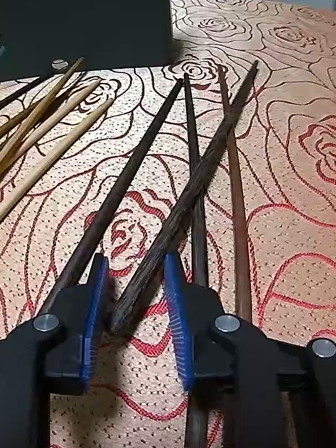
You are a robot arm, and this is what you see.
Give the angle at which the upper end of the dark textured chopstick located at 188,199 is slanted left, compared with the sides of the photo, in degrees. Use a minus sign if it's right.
-29
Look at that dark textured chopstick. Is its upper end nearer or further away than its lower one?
Further away
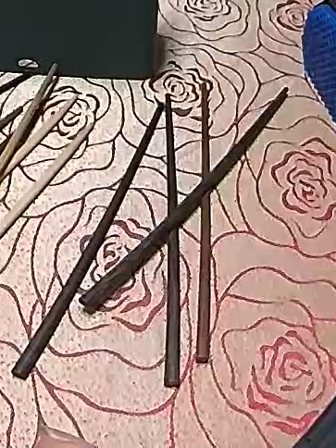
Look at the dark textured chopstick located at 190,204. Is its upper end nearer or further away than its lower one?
Further away
